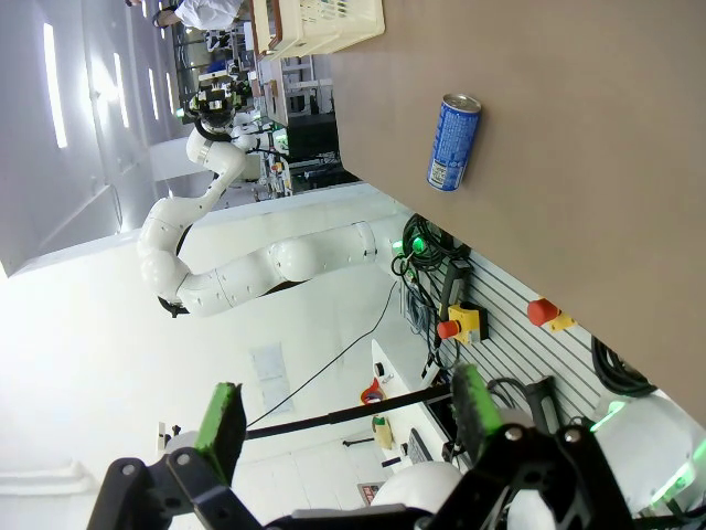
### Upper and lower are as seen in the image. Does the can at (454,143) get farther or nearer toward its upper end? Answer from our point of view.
Nearer.

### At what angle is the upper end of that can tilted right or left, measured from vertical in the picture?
13 degrees right.

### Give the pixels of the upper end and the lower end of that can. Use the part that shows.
(465,94) and (443,191)

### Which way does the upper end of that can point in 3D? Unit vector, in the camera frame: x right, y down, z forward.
[0.05, -0.68, -0.73]

